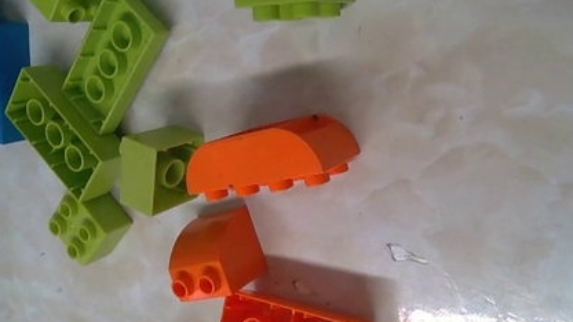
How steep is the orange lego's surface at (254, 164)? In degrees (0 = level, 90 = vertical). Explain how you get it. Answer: Normal (right, down, forward): x=-0.50, y=0.25, z=-0.83
Up: x=-0.51, y=0.22, z=-0.83
Result: 2°
